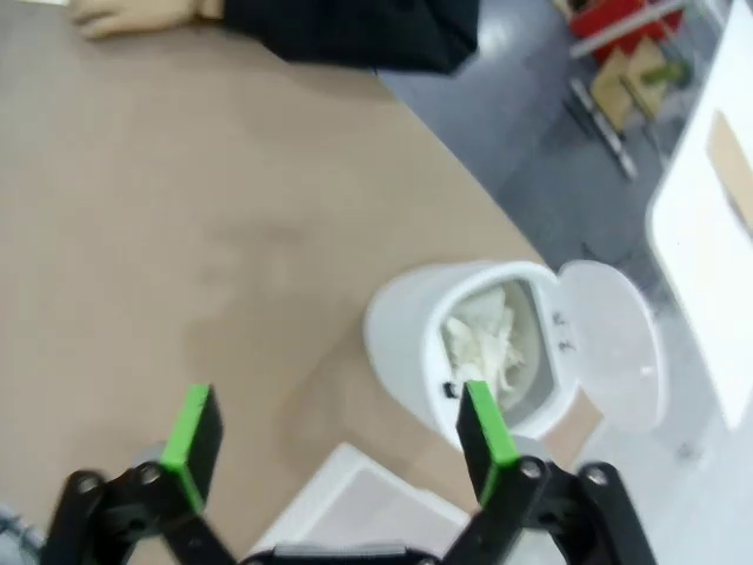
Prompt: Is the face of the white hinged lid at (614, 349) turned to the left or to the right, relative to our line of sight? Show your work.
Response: Normal (right, down, forward): x=-0.95, y=0.30, z=0.00
Result: left

